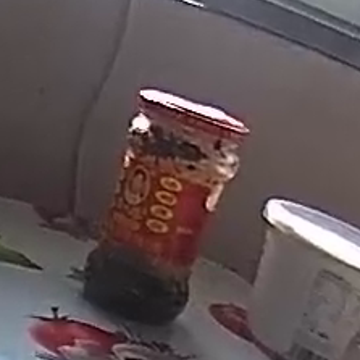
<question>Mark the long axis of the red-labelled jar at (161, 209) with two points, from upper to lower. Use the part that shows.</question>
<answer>(193, 99) and (127, 320)</answer>
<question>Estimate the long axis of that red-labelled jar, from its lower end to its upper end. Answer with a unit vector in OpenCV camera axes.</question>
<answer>x=0.30, y=-0.94, z=-0.17</answer>
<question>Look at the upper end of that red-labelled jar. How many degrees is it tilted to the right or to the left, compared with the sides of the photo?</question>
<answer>17° to the right</answer>
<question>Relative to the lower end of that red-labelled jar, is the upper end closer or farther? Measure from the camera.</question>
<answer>closer</answer>
